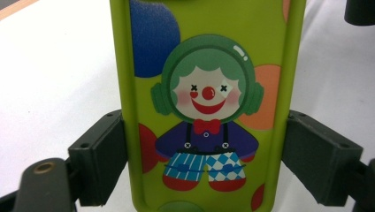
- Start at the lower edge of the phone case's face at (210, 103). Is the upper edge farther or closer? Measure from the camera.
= closer
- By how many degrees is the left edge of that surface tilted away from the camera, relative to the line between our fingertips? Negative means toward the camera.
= 0
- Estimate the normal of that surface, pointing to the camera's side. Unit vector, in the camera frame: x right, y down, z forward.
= [0.00, 0.22, -0.97]
